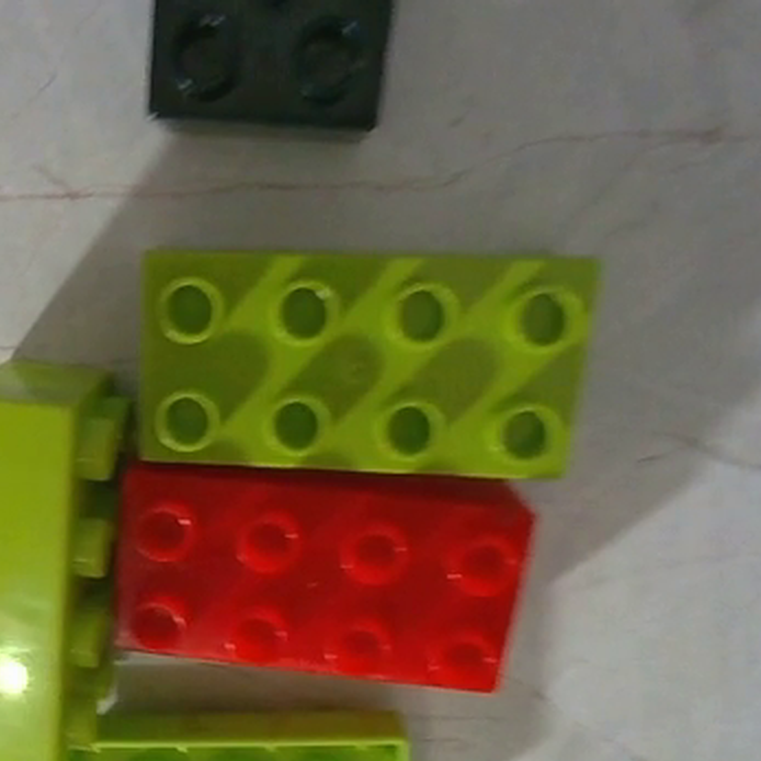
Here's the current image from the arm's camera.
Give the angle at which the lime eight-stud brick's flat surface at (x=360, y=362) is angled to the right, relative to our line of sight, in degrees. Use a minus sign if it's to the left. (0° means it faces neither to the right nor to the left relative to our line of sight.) 6
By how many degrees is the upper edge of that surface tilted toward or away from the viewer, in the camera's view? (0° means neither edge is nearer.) 5° toward the viewer
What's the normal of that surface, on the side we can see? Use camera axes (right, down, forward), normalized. (0.12, 0.11, -0.99)
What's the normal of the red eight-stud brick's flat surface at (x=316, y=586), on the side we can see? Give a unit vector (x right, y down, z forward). (0.12, 0.11, -0.99)
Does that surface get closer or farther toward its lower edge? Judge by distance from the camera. farther
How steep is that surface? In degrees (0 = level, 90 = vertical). 4°
